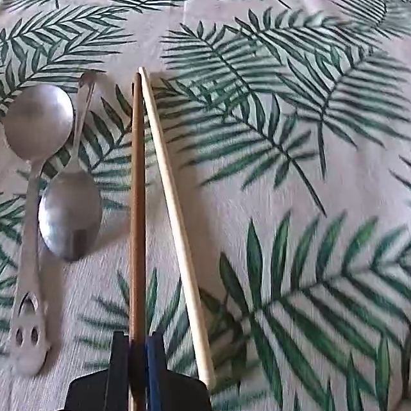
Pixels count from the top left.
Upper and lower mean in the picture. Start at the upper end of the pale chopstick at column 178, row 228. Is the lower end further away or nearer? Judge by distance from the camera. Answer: nearer
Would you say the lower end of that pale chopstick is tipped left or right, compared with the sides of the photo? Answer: right
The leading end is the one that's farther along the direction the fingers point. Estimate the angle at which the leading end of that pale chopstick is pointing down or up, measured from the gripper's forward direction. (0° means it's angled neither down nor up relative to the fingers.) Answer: up by 44°
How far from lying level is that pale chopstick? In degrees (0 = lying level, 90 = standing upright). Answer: 0°
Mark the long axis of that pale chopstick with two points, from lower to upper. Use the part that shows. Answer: column 209, row 390 and column 141, row 67
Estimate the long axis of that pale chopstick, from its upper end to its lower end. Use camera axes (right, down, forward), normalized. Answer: x=0.21, y=0.79, z=-0.57
